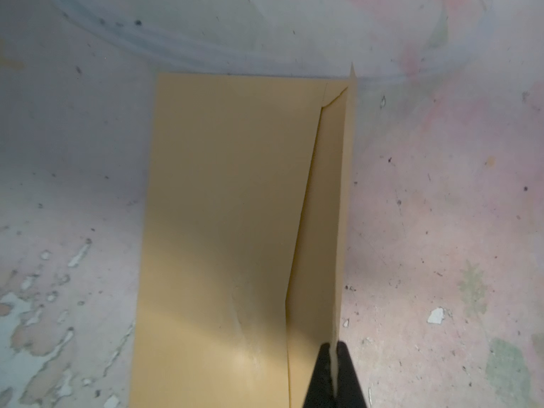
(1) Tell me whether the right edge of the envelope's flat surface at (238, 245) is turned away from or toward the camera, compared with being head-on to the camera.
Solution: Toward the camera.
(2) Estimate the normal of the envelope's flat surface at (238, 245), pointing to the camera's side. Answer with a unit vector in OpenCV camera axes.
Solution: x=-0.13, y=-0.08, z=-0.99
